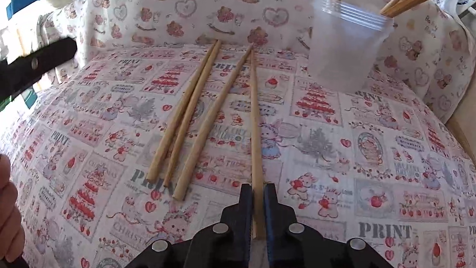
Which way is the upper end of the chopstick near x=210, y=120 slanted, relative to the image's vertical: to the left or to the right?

right

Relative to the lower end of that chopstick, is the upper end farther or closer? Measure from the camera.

farther

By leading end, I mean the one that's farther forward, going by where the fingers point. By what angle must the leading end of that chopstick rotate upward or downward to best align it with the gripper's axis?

turn it down by 35°

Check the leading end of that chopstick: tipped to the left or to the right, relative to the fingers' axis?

right

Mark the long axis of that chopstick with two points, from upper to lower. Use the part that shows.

x=251, y=45 and x=175, y=199

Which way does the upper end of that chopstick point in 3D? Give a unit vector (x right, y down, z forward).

x=0.25, y=-0.74, z=0.62

